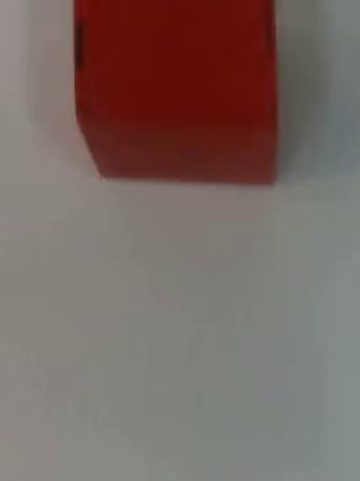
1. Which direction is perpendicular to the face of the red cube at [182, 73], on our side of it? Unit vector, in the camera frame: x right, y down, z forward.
(-0.06, -0.19, -0.98)
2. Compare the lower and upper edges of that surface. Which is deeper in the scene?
Upper.
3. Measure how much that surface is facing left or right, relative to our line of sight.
3° left.
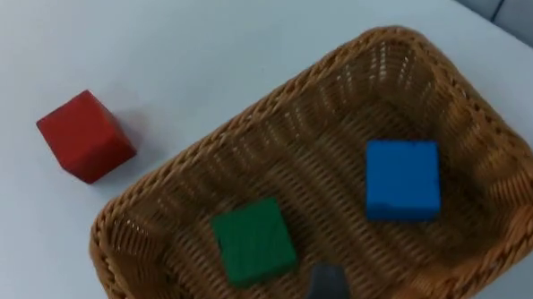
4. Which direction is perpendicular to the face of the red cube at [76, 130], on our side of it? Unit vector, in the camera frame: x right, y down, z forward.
(-0.11, -0.30, -0.95)
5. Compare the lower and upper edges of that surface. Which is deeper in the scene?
Upper.
